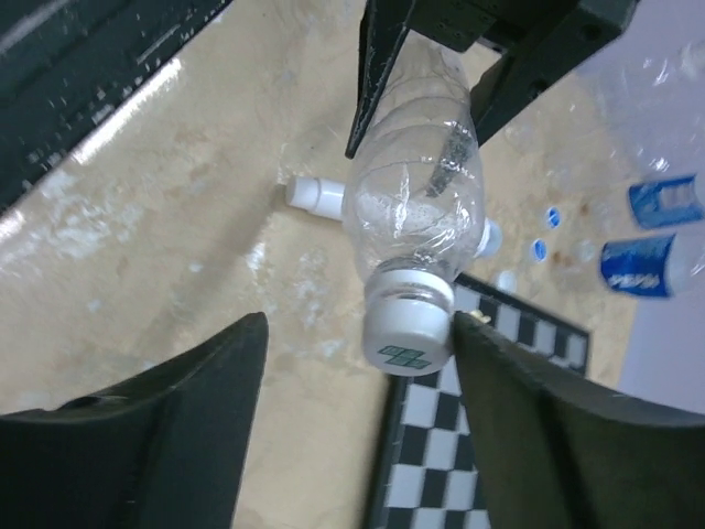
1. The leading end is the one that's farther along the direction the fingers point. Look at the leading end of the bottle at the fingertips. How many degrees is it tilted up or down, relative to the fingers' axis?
9° up.
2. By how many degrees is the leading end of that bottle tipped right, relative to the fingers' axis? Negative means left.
7
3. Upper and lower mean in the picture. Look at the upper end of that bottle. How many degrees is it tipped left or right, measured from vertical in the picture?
5° right.
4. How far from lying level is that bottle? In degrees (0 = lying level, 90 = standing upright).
16°.
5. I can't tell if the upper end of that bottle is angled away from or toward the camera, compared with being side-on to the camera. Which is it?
Away from the camera.
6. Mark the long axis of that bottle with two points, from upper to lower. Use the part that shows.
<430, 32> and <401, 375>
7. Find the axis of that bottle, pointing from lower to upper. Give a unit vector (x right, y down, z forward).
(0.14, -0.85, 0.51)
